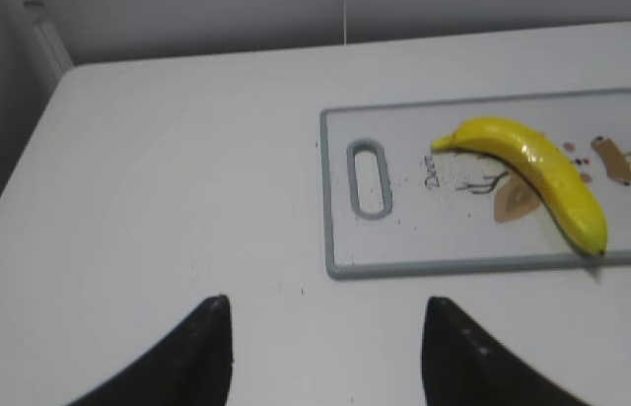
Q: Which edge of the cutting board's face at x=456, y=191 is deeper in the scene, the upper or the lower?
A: Upper.
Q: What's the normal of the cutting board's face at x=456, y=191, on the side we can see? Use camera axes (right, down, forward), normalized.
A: [-0.08, -0.65, -0.76]
